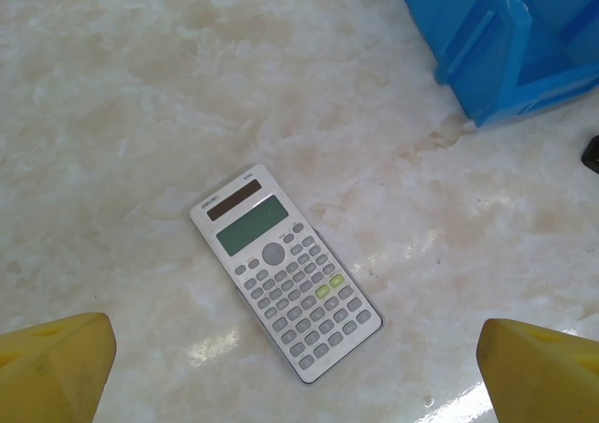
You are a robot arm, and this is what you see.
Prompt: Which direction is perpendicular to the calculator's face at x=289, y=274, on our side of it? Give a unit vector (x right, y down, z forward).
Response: [0.01, -0.24, -0.97]

